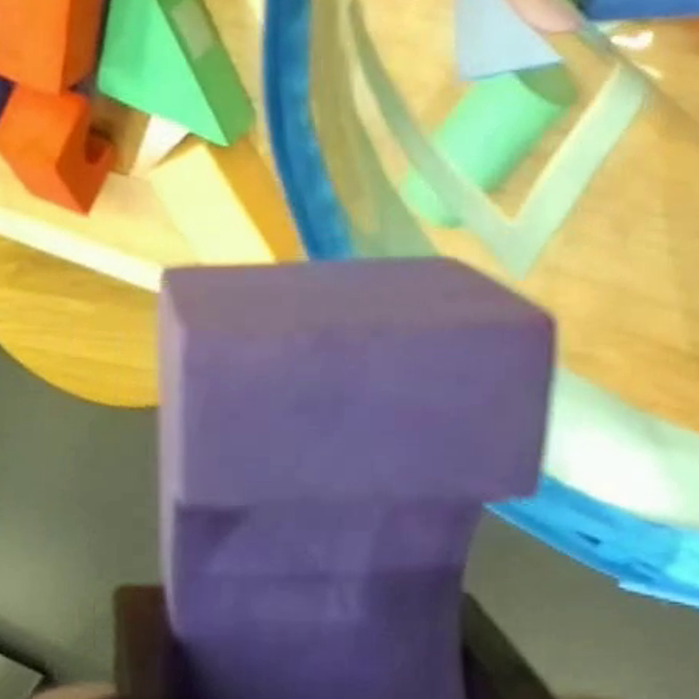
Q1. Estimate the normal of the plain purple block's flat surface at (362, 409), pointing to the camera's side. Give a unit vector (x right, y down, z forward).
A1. x=0.30, y=0.19, z=-0.94

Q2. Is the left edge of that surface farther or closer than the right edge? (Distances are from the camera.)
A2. Closer

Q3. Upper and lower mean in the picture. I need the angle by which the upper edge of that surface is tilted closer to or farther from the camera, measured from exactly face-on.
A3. Closer by 15°

